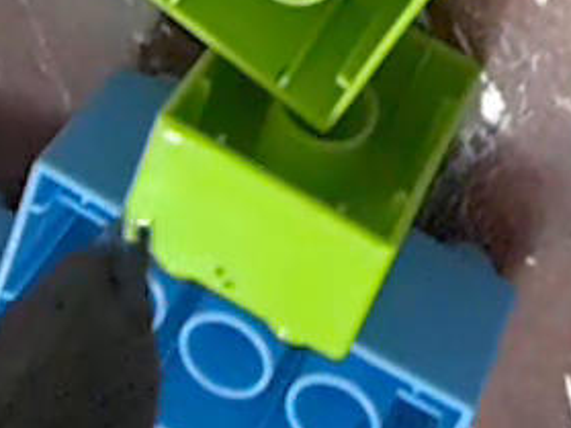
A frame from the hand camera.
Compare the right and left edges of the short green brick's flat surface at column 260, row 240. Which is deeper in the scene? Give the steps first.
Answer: Normal (right, down, forward): (-0.42, 0.61, -0.67)
Result: The left edge
